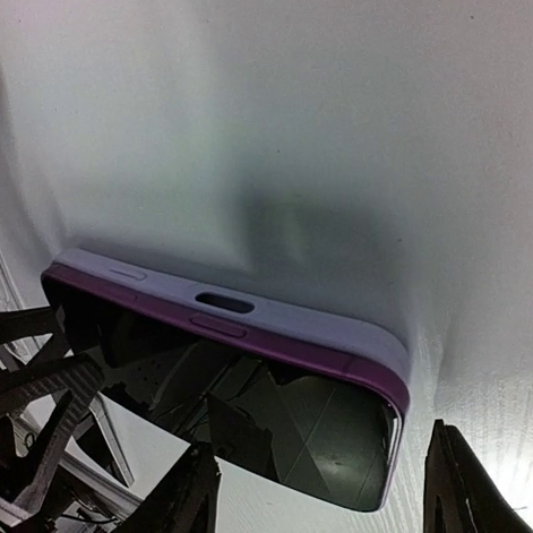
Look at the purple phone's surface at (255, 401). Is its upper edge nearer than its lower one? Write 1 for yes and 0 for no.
1
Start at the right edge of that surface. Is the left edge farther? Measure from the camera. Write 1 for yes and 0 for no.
1
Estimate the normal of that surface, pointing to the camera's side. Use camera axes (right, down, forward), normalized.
x=-0.49, y=0.45, z=-0.74
